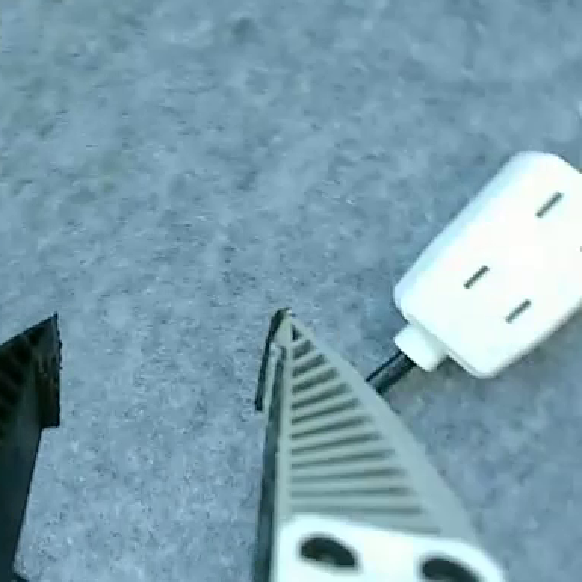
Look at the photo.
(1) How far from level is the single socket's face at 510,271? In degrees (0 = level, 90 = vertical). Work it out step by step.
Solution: Normal (right, down, forward): [-0.09, 0.23, -0.97]
Up: [0.02, 0.32, -0.95]
Result: 8 deg
